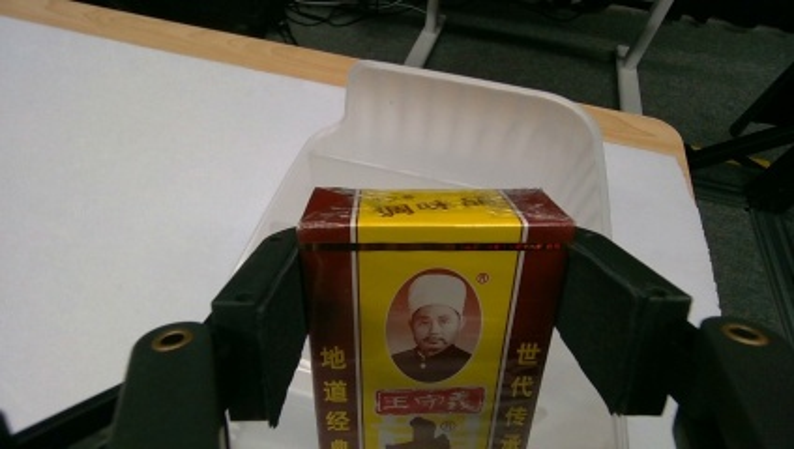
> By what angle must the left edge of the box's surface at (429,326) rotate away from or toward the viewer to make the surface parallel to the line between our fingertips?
turn it away from the viewer by 1°
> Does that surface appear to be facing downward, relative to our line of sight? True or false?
true
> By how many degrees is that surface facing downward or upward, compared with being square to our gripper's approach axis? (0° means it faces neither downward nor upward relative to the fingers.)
downward by 1°
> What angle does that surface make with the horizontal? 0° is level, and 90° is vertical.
55°
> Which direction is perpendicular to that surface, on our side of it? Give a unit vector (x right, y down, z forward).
x=0.02, y=0.33, z=-0.94
